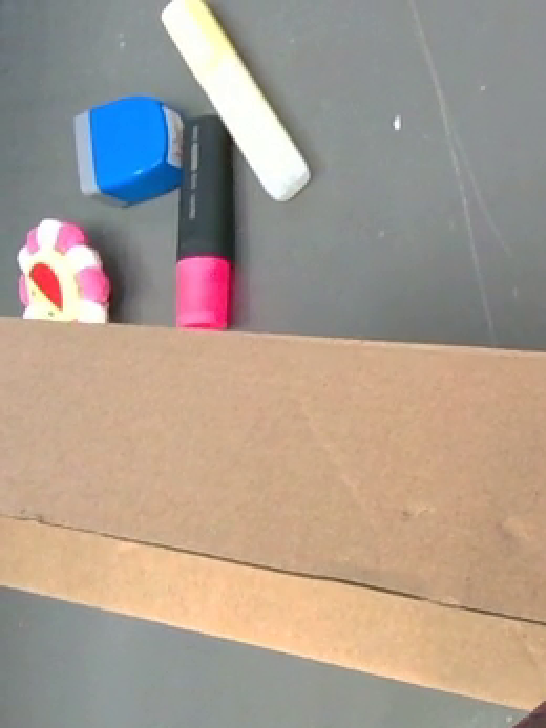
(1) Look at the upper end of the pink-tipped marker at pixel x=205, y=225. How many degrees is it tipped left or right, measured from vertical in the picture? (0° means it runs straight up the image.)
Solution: right by 3°
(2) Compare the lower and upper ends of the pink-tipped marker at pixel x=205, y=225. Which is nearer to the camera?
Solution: the lower end
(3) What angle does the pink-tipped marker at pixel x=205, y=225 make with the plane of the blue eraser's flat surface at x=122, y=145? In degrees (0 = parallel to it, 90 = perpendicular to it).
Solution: 4°
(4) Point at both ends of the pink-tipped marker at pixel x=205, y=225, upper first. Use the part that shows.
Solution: x=211, y=115 and x=200, y=329
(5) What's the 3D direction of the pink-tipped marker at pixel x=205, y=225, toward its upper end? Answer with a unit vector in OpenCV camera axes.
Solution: x=0.07, y=-0.97, z=0.23
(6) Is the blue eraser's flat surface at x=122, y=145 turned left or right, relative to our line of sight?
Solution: left
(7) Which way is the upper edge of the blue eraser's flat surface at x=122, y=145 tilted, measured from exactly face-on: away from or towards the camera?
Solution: away from the camera
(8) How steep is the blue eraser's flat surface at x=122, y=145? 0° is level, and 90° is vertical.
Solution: 4°
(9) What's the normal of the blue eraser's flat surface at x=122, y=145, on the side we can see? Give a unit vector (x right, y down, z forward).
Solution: x=-0.62, y=-0.16, z=-0.77
